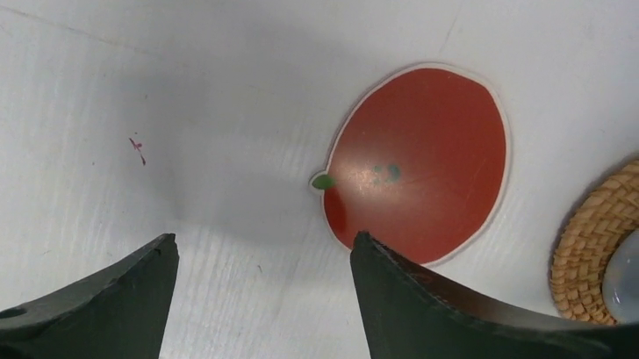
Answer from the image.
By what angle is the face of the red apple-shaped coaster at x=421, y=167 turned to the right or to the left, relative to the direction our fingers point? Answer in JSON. {"direction": "right", "degrees": 3}
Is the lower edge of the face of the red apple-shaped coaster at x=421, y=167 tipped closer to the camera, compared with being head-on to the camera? No.
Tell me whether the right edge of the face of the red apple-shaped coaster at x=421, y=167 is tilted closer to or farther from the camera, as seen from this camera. Farther.
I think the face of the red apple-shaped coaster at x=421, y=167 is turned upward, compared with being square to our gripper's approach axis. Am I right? Yes.
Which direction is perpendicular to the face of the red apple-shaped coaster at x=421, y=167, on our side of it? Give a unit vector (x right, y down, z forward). x=0.17, y=0.27, z=-0.95
